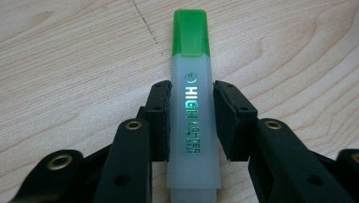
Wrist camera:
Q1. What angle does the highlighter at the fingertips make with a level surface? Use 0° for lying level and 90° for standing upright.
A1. 2°

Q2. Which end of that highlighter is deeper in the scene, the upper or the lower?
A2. The upper end

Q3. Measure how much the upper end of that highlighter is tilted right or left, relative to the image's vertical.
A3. Left by 1°

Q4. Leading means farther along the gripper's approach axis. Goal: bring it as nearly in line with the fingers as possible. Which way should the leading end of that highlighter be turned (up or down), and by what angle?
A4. Turn it down by 47°

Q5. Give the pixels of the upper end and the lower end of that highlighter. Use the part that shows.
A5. (190, 9) and (194, 202)

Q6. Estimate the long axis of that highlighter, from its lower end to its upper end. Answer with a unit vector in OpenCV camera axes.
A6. x=0.01, y=-0.90, z=0.43

